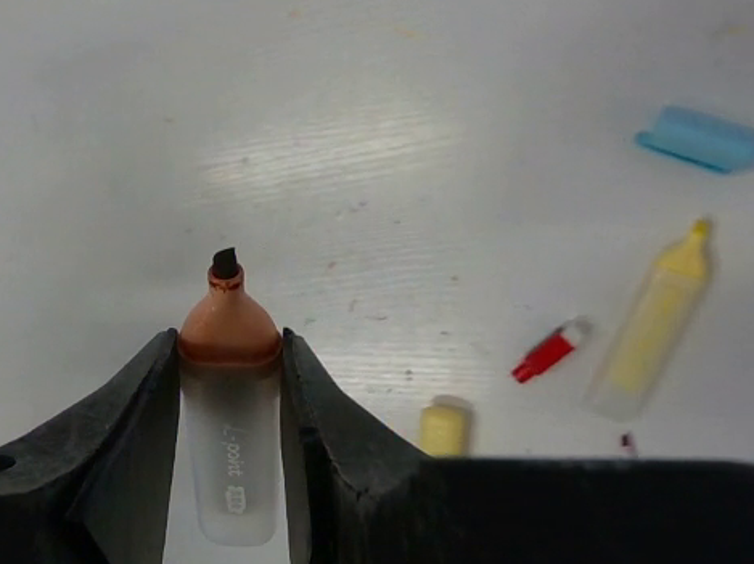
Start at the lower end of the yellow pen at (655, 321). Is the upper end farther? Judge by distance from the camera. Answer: No
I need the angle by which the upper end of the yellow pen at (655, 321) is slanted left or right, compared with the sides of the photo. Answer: Right by 27°
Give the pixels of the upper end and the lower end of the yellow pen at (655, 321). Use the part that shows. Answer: (706, 221) and (607, 416)
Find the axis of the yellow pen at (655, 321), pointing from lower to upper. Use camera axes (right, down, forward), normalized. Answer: [0.32, -0.91, -0.27]
